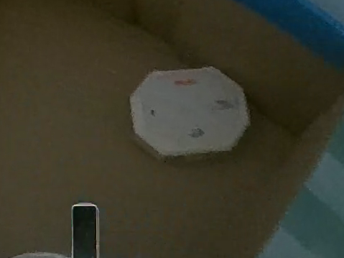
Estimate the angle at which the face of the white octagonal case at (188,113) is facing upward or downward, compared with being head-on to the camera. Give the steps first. Normal (right, down, forward): x=0.07, y=-0.31, z=-0.95
Result: 20° up.
